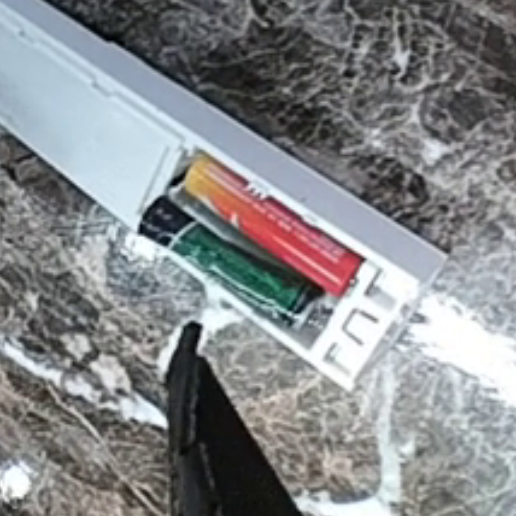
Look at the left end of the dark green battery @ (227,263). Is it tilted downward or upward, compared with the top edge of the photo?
upward
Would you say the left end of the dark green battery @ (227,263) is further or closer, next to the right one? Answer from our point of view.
further
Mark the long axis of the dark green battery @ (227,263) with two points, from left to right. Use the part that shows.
(147,212) and (309,312)
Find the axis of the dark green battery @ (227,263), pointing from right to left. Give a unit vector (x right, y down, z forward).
[-0.84, -0.52, 0.16]
